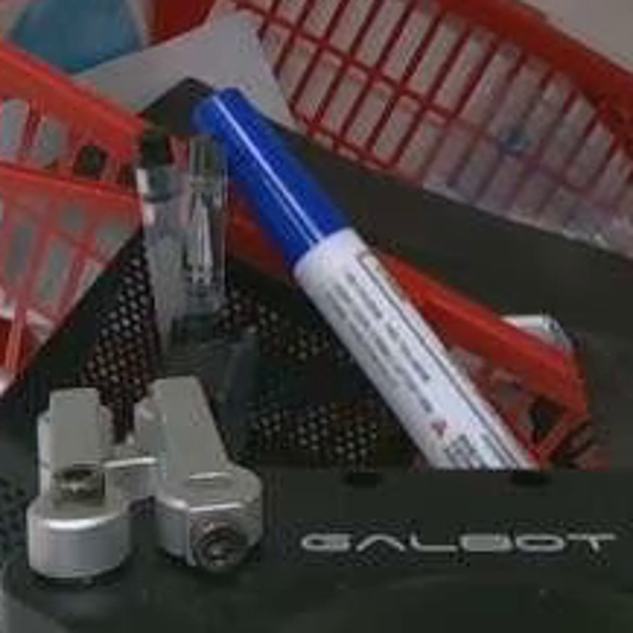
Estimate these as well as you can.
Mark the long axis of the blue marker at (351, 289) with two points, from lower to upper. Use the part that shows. (500, 488) and (208, 97)
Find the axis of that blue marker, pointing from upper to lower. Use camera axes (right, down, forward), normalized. x=0.57, y=0.78, z=-0.25
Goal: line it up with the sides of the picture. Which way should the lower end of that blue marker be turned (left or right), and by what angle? turn it left by 37 degrees
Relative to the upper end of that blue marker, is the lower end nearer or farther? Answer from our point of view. nearer
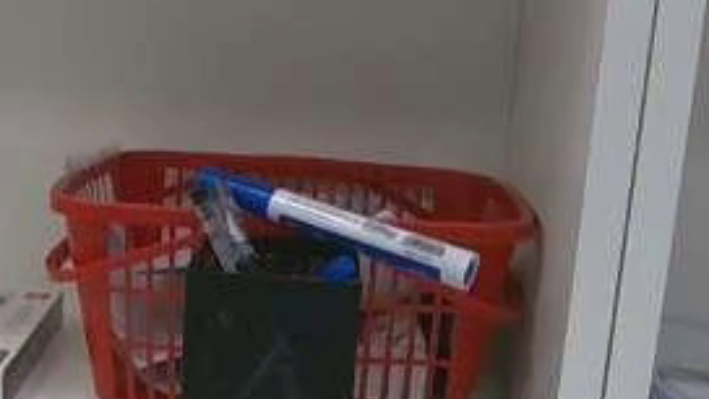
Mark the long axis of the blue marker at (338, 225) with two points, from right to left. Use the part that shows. (477, 273) and (201, 178)
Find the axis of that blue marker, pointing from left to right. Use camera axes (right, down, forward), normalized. x=0.88, y=0.29, z=-0.38
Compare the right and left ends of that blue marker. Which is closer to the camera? the right end
